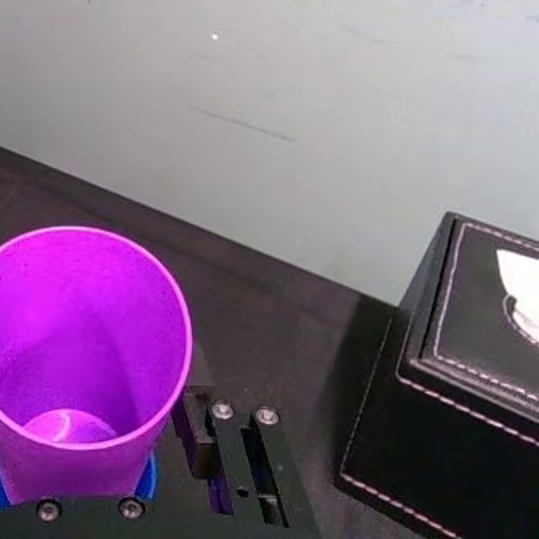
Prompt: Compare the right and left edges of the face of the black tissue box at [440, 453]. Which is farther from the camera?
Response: left

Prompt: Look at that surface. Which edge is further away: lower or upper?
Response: lower

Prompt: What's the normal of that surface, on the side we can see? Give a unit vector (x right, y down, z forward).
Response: (-0.33, 0.56, -0.76)

